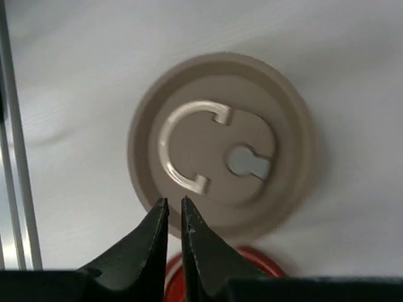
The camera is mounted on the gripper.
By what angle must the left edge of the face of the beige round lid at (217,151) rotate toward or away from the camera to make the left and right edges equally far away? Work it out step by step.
Normal (right, down, forward): x=-0.36, y=-0.11, z=-0.93
Result: turn it toward the camera by 18 degrees
